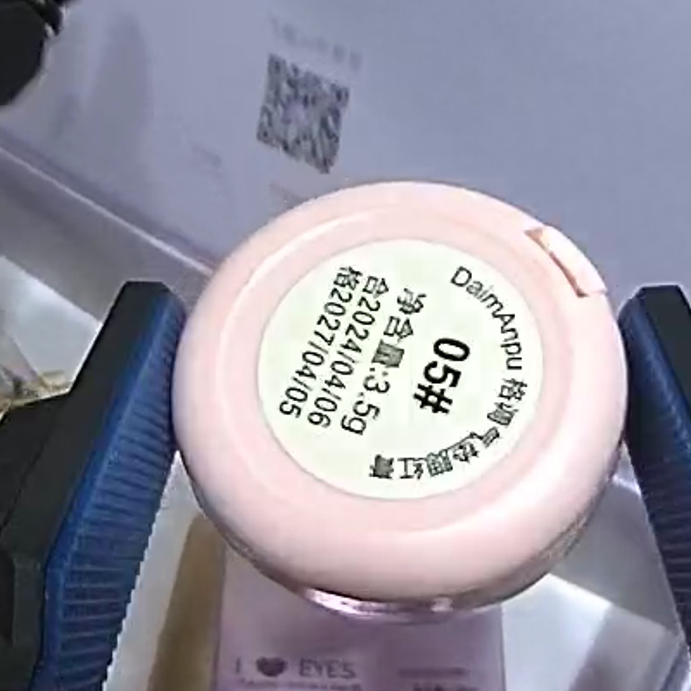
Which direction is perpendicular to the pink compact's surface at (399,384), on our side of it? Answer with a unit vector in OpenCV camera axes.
[-0.09, -0.42, -0.90]
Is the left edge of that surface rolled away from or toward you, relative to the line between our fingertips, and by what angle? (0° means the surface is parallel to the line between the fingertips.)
away by 3 degrees
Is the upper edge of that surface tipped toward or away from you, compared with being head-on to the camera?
away
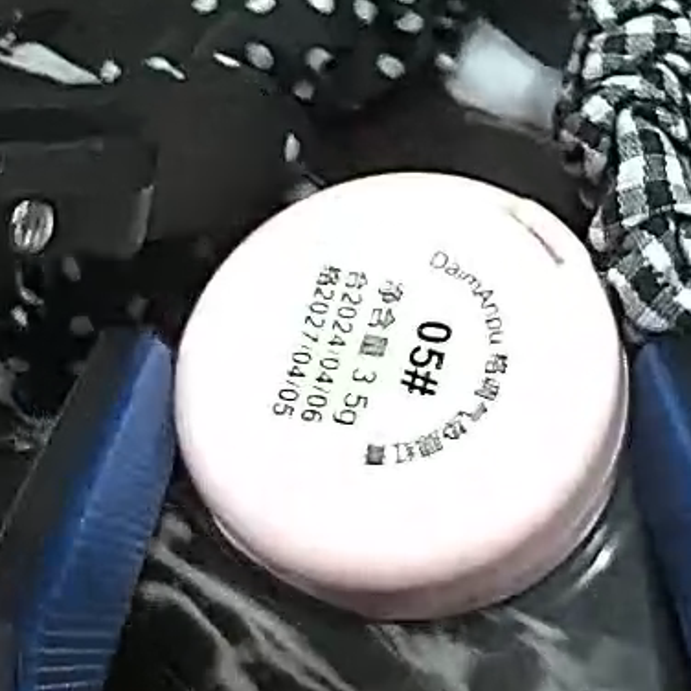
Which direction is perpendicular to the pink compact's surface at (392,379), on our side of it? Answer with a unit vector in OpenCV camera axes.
[-0.24, -0.40, -0.88]
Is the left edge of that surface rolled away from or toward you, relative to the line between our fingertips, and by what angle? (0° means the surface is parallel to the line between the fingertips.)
away by 12 degrees
